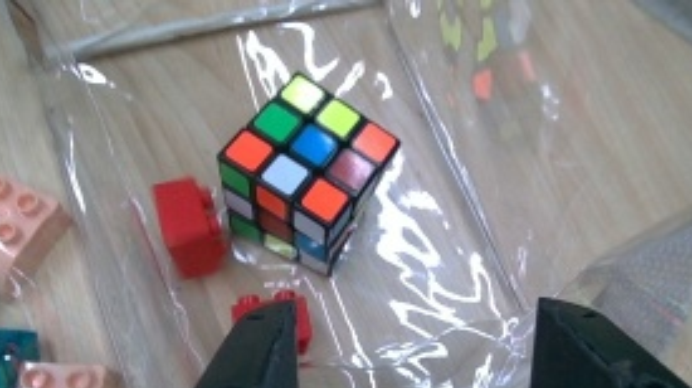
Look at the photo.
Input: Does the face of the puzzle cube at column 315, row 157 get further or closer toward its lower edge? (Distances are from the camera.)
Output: closer
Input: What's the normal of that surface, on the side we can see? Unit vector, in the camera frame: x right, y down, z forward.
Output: x=0.15, y=-0.48, z=-0.86
